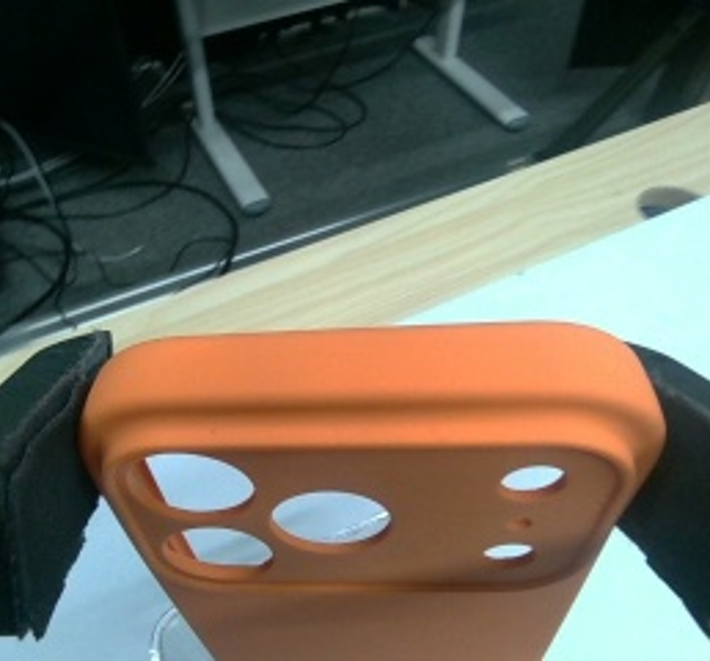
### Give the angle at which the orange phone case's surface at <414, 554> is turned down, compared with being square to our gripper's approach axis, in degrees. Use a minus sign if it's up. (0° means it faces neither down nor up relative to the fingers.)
25

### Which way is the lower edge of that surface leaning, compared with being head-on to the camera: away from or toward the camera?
away

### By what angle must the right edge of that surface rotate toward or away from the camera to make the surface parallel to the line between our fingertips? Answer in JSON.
{"turn": "away", "degrees": 3}

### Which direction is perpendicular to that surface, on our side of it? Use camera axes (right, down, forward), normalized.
[0.02, 0.68, -0.74]

